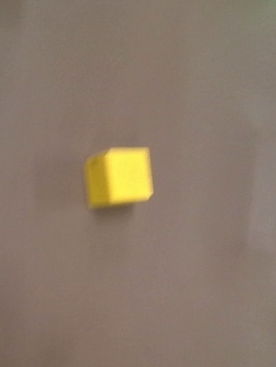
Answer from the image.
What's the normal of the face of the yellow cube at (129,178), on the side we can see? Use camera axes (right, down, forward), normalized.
x=0.58, y=-0.19, z=-0.80
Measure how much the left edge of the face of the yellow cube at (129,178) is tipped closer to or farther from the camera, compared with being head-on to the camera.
Closer to the camera by 35 degrees.
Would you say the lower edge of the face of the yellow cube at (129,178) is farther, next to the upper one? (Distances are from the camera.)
Nope.
